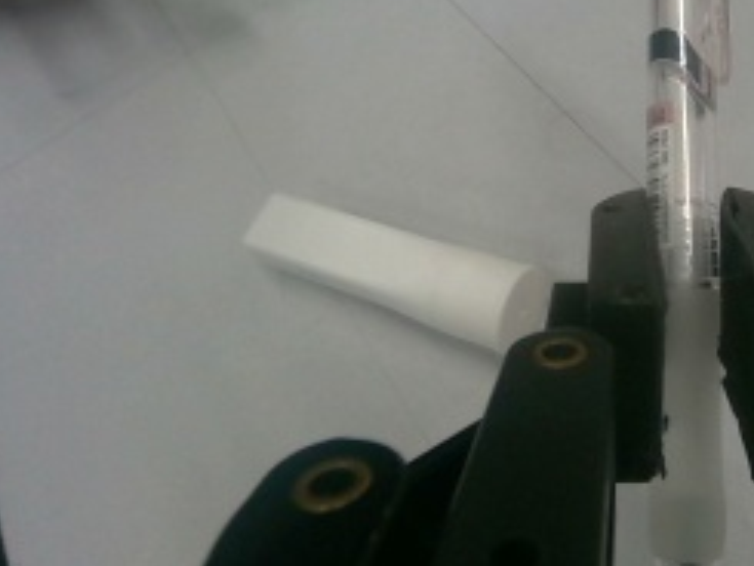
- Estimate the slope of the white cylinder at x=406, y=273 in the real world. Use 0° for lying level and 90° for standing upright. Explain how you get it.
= Ends: right x=546, y=318; left x=251, y=222
Axis, left to right (right, down, forward): [0.75, 0.28, -0.60]
Up: [-0.46, -0.37, -0.81]
Result: 2°.
